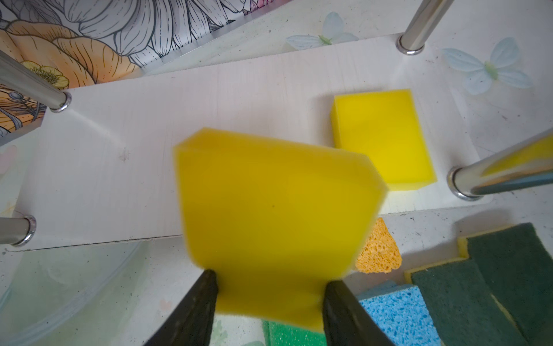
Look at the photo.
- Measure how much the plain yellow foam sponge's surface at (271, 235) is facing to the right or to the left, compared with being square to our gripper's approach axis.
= Left by 7°.
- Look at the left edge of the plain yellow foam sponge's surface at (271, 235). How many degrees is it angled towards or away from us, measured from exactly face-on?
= Away by 8°.
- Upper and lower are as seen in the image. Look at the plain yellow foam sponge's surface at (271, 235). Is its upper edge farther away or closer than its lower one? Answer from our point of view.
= Closer.
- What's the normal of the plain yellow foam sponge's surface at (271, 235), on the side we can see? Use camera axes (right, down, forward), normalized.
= x=-0.08, y=0.44, z=-0.90
